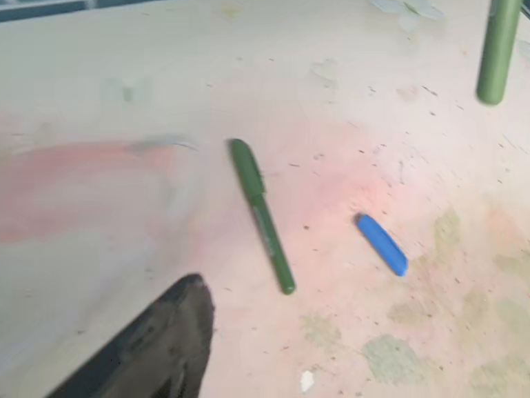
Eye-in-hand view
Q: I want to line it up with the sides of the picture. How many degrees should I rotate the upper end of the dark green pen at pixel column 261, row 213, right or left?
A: Turn it right by 19 deg.
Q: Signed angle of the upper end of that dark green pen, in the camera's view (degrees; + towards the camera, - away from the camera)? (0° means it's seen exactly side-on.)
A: -25
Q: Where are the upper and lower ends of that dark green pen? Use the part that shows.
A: column 235, row 137 and column 290, row 293
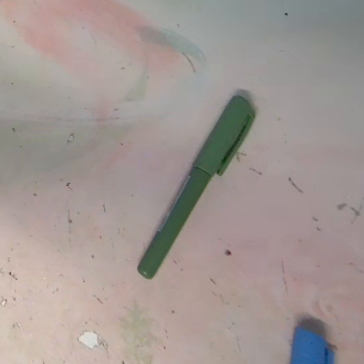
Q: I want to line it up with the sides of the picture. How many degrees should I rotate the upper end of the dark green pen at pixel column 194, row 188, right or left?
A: Turn it left by 31 deg.
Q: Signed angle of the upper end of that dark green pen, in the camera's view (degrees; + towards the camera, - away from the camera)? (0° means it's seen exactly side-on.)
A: -10
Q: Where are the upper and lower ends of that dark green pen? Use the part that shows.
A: column 248, row 98 and column 142, row 275
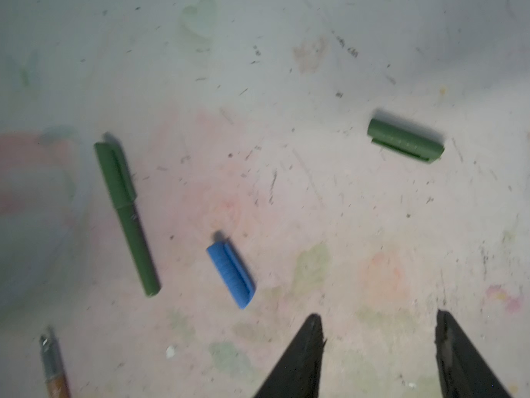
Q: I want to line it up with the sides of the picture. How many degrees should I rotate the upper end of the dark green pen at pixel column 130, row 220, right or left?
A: Turn it right by 18 deg.
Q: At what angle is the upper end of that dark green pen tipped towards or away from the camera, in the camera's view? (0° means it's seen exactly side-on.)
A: 0 deg.
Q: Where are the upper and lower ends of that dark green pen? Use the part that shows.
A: column 105, row 141 and column 154, row 295
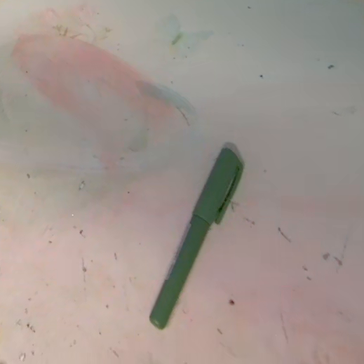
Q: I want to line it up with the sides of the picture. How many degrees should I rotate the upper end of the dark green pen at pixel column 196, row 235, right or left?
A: Turn it left by 26 deg.
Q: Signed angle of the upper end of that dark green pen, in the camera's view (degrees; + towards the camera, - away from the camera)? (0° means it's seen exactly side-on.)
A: -11
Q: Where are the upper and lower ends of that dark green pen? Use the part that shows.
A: column 238, row 149 and column 153, row 324
